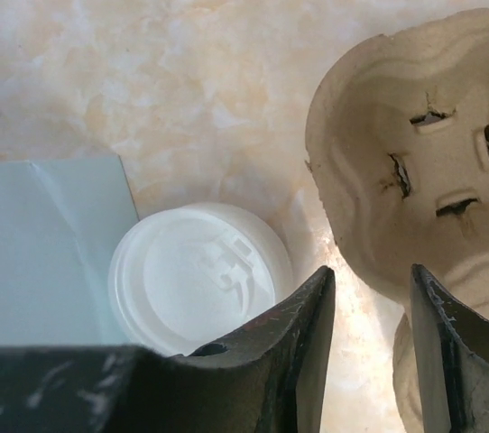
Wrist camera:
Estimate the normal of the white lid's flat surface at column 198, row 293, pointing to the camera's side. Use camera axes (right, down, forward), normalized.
(-0.43, 0.20, -0.88)
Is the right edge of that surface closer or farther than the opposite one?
closer
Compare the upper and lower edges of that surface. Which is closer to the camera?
upper
